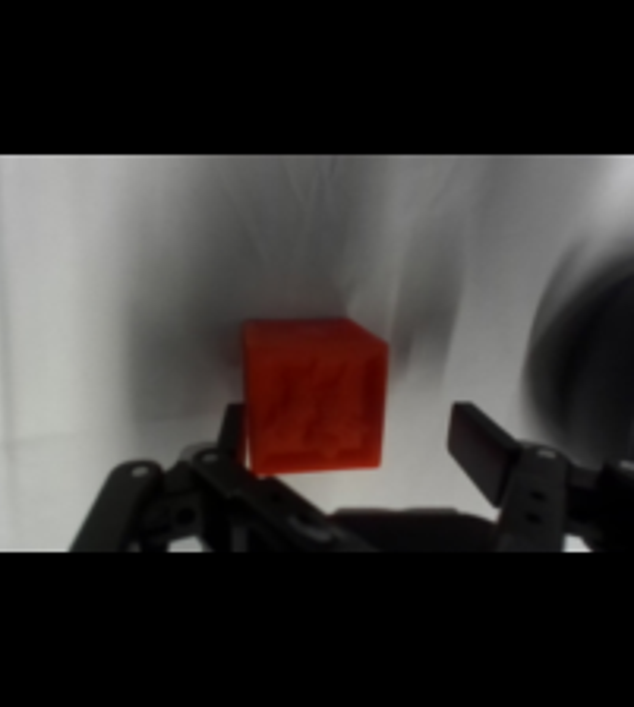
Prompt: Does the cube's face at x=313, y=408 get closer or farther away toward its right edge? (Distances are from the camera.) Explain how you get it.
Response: Normal (right, down, forward): [0.19, 0.25, -0.95]
Result: Farther away

